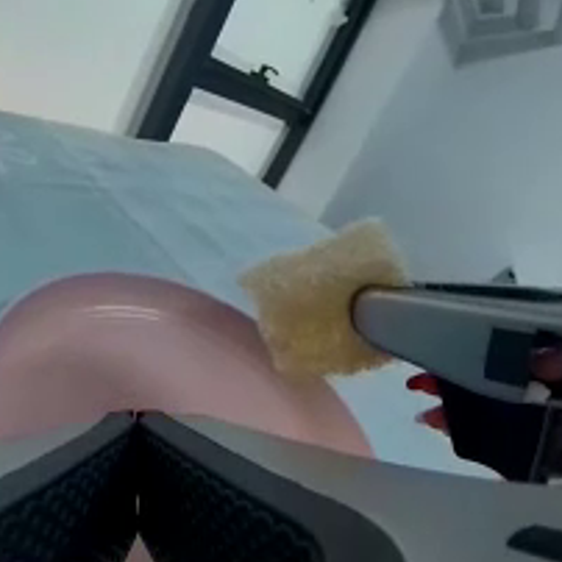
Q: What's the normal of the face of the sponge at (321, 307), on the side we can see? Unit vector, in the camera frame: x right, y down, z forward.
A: (-0.31, 0.22, -0.92)
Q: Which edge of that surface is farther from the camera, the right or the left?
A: left
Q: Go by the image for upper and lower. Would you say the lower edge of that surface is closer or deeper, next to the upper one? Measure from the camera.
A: deeper
